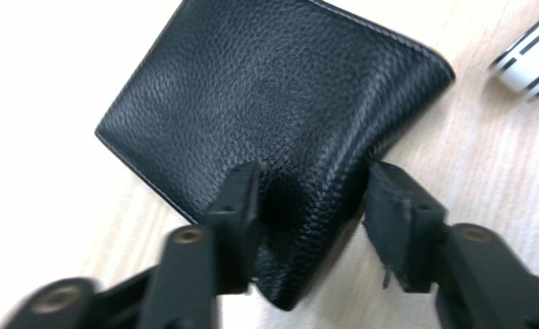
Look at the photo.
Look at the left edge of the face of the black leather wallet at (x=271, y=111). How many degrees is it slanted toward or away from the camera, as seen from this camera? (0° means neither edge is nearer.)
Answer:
21° away from the camera
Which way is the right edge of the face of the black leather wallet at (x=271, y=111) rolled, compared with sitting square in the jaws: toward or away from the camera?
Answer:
toward the camera
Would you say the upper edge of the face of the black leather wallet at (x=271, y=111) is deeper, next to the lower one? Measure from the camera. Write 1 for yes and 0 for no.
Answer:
1
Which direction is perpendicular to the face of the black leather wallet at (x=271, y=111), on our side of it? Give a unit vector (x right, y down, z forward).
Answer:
[-0.35, -0.13, -0.93]
